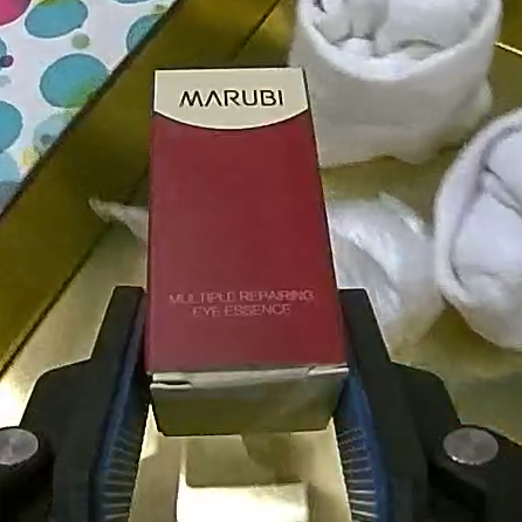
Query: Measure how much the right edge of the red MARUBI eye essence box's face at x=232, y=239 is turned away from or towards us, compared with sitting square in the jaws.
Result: towards by 2 degrees
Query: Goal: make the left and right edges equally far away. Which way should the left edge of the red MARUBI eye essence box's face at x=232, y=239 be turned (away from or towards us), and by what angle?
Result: turn it towards us by 3 degrees
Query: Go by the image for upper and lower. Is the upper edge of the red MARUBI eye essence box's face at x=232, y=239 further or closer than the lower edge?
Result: further
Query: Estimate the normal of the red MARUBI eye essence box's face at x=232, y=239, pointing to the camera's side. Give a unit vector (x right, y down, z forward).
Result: (-0.01, -0.48, -0.88)
